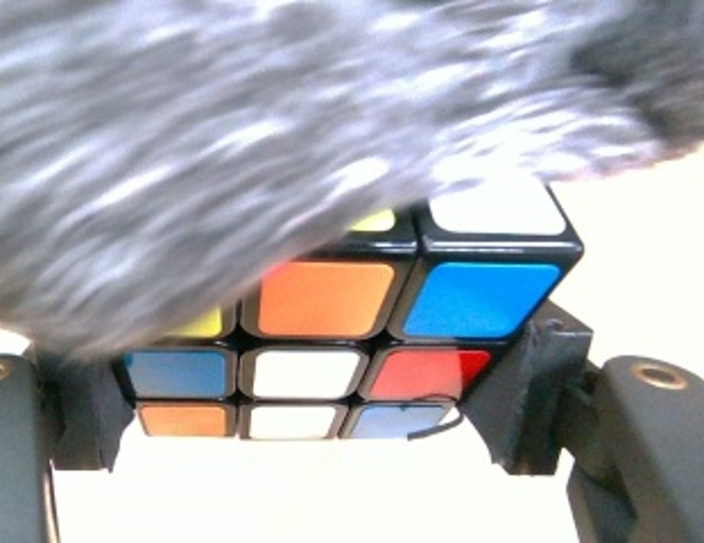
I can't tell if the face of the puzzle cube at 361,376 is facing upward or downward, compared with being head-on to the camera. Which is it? Downward
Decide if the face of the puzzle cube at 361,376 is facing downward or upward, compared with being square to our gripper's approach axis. Downward
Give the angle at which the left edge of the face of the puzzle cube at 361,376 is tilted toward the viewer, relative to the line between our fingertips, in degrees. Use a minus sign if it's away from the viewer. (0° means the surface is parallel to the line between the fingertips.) -1
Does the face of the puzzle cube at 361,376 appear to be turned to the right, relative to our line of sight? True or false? True
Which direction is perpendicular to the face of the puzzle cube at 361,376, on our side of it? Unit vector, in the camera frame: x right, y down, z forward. (0.15, 0.71, -0.69)
